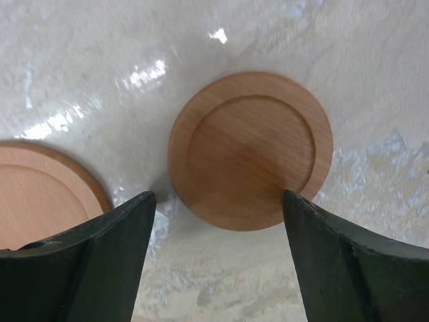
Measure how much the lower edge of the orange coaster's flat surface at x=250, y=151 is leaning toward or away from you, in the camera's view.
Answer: 19° away from me.
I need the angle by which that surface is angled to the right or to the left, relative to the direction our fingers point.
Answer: 4° to the right.
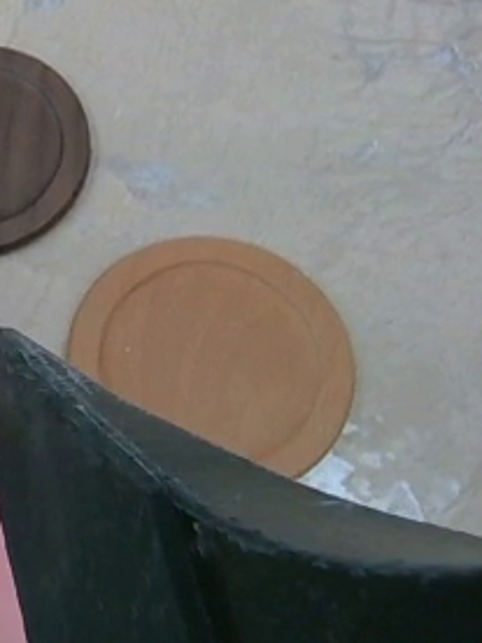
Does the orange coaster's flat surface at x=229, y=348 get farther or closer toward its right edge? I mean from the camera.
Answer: Farther.
